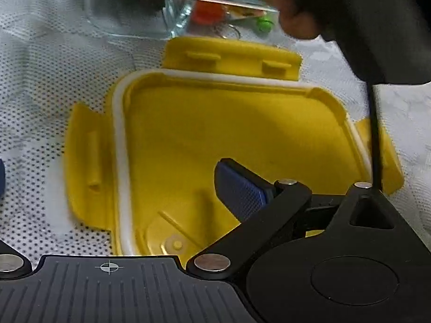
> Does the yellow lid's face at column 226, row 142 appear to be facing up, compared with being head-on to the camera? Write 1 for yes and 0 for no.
1
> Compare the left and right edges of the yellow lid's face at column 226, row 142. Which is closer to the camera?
the left edge
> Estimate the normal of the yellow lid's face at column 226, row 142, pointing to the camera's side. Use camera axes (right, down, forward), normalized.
x=0.40, y=-0.50, z=-0.77
